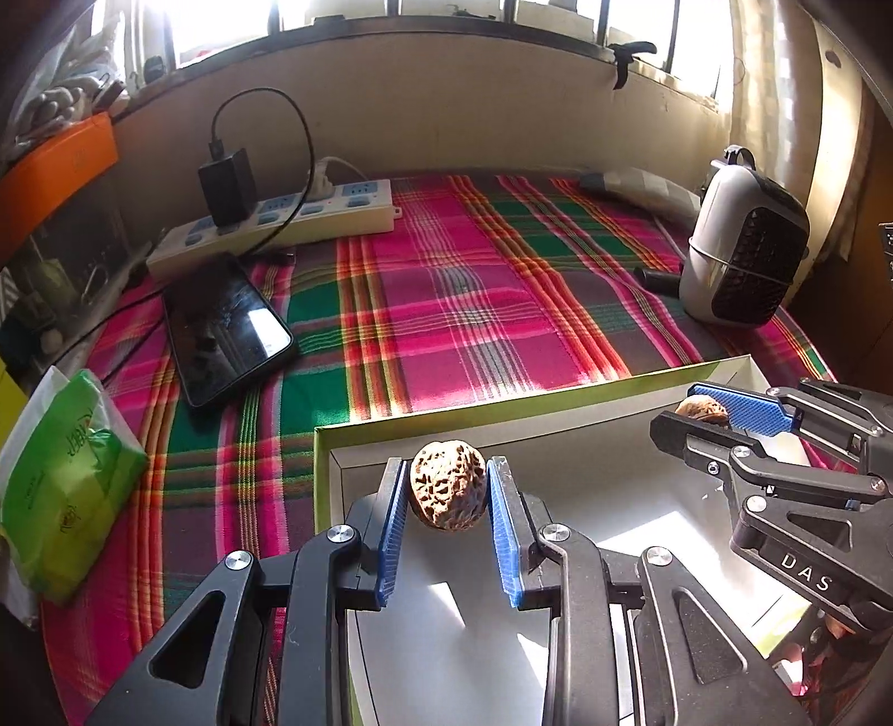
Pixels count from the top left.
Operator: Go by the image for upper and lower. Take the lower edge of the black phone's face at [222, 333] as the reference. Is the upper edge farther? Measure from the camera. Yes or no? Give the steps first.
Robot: Normal (right, down, forward): x=0.03, y=-0.64, z=-0.77
Result: yes
